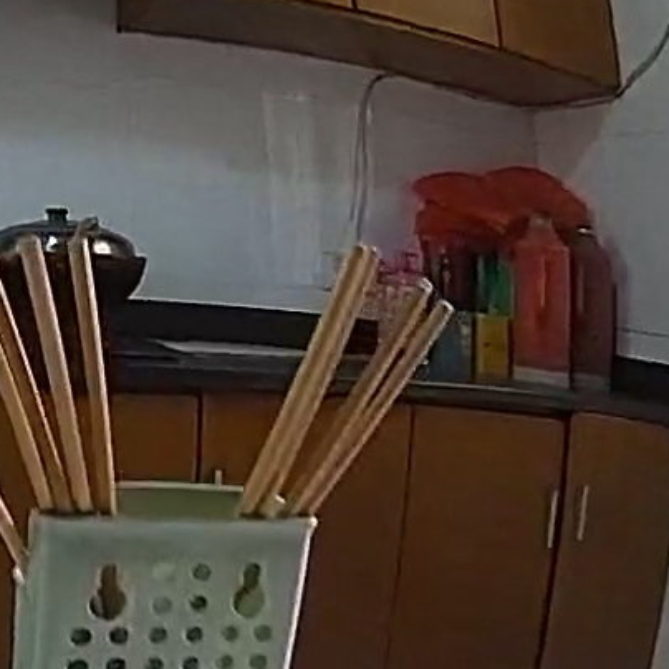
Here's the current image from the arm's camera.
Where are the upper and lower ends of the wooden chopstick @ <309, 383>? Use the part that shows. <367, 247> and <245, 518>
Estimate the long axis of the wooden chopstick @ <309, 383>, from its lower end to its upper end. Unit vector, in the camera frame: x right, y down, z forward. (0.43, -0.90, -0.07)
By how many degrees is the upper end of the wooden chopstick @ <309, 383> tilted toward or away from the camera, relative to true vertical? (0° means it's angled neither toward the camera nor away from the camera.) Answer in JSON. {"direction": "toward", "degrees": 5}
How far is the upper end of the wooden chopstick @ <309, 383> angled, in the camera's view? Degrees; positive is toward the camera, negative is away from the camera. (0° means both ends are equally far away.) 7
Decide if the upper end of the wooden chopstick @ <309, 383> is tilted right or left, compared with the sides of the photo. Right
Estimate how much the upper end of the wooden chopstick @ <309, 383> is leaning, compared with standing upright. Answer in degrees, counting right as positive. 21
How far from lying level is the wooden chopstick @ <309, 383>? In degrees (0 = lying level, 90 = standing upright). 68°
